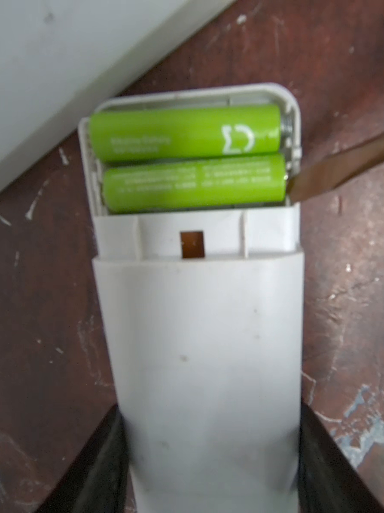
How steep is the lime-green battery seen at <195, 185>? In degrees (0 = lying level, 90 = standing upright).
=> 3°
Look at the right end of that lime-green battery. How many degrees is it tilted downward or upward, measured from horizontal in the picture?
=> Up by 5°
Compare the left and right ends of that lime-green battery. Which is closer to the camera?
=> Right
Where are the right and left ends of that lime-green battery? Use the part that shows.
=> <285, 177> and <102, 193>
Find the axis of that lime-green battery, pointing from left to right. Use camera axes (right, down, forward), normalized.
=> x=0.99, y=-0.07, z=-0.16
